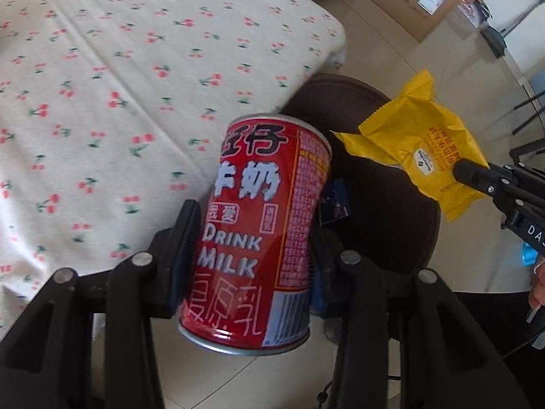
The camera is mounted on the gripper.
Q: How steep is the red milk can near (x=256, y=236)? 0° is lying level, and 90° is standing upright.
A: 4°
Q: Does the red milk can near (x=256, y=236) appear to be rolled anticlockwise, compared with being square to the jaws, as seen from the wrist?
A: no
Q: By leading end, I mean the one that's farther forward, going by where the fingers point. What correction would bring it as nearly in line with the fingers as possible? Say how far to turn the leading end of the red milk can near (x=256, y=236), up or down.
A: turn it 49° down
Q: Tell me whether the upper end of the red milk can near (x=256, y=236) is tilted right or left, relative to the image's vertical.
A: right
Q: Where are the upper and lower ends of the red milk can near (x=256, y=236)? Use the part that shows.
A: (x=281, y=115) and (x=227, y=354)
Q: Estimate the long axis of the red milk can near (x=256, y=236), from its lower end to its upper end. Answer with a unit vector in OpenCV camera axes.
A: x=0.19, y=-0.95, z=0.23
